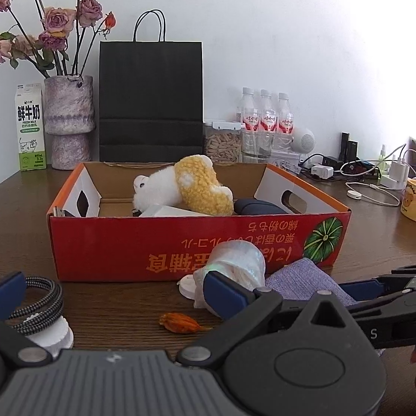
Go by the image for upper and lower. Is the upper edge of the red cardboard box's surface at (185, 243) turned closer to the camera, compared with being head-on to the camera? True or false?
true
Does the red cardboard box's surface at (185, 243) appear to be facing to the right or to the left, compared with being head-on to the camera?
right
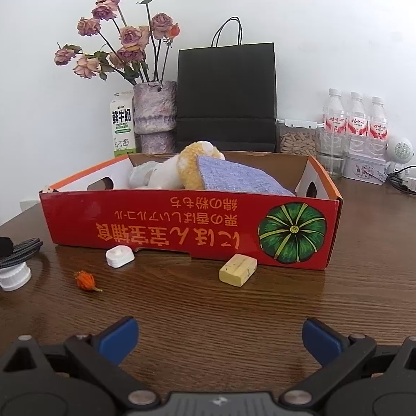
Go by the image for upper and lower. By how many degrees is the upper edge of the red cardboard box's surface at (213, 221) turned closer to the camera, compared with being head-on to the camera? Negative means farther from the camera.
27
